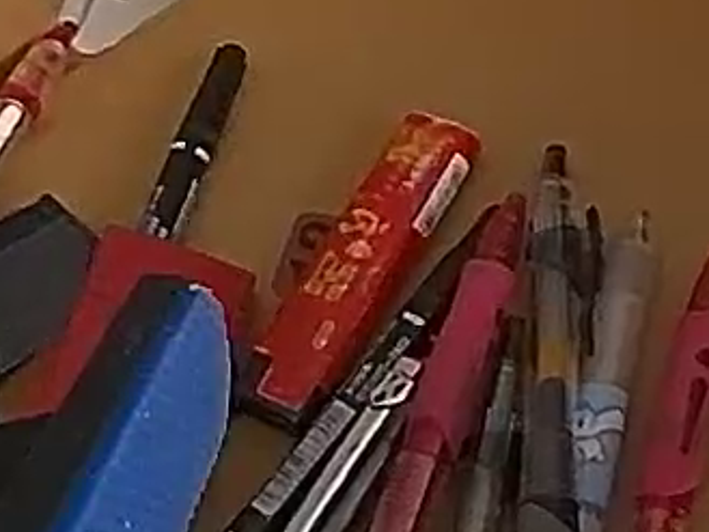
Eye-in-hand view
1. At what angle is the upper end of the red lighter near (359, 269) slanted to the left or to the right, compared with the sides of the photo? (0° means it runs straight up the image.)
33 degrees right
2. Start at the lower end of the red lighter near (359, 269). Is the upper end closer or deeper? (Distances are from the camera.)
deeper
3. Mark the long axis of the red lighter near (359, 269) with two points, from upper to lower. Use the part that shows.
(456, 121) and (262, 417)
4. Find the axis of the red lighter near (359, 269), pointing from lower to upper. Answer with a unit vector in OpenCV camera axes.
x=0.52, y=-0.79, z=0.34
